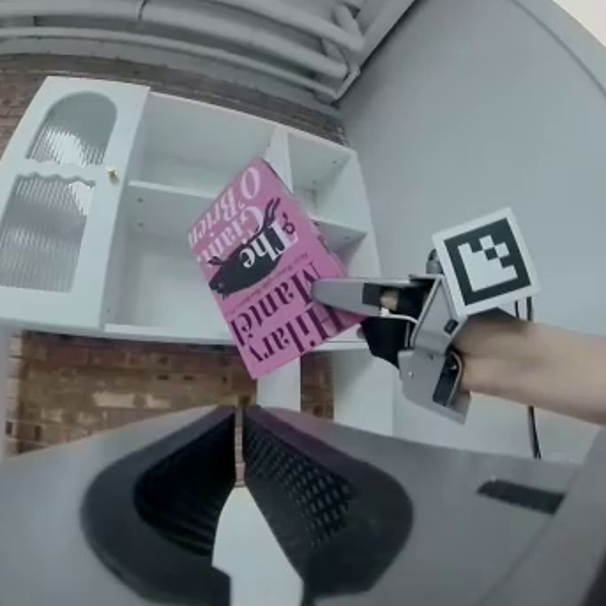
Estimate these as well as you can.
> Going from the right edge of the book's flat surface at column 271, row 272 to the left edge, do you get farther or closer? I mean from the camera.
Farther.
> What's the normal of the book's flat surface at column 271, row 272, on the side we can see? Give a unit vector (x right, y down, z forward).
x=-0.38, y=-0.04, z=-0.92
